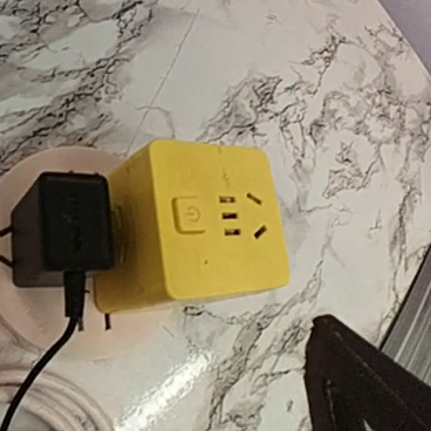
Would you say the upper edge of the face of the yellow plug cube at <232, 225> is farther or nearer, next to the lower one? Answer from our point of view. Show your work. Normal (right, down, forward): x=0.60, y=-0.27, z=-0.76
Result: farther
